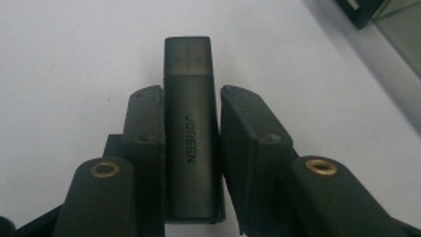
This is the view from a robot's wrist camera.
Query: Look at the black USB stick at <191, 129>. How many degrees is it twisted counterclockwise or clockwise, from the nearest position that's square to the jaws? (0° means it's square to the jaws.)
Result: 1 degree counterclockwise
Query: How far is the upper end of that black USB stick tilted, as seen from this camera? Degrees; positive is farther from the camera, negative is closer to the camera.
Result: 26
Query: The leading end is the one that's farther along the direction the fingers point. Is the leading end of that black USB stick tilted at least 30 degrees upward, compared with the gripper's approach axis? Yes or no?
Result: yes
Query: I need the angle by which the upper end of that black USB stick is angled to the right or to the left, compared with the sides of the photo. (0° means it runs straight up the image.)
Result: 2 degrees to the left
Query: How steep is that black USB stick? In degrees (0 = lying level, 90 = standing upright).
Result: 3 degrees
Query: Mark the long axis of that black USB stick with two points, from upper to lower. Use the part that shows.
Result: <187, 36> and <195, 222>
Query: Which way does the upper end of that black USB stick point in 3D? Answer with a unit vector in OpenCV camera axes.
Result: [-0.06, -0.90, 0.43]
